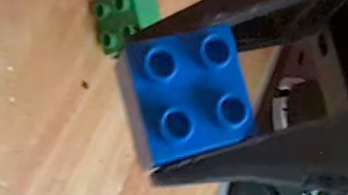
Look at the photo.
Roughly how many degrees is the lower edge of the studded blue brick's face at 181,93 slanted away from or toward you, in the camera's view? Toward me by 9 degrees.
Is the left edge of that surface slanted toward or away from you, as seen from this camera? Toward me.
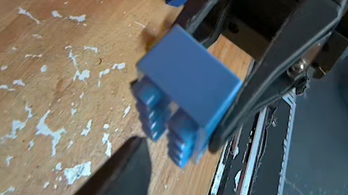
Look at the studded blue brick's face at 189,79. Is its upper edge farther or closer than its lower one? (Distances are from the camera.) Farther.
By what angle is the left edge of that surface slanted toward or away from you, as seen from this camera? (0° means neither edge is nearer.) Away from me by 3 degrees.
